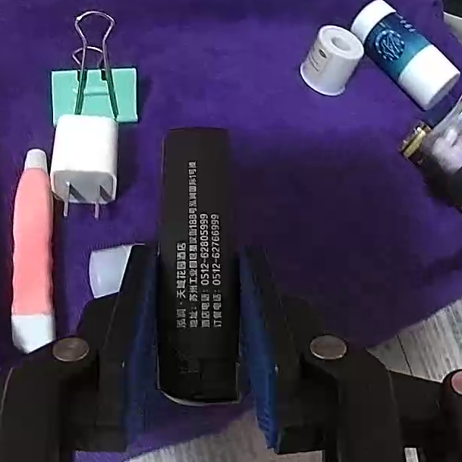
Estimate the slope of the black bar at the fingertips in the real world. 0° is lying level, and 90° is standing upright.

1 deg

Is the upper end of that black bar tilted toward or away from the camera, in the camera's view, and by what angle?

20 deg away

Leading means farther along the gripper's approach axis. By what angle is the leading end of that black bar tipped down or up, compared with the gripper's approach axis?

41 deg up

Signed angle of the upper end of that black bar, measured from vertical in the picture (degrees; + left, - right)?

3

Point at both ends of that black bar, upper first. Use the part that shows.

x=193, y=127 and x=205, y=403

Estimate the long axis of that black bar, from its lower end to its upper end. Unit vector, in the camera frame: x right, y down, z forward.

[-0.07, -0.92, 0.38]

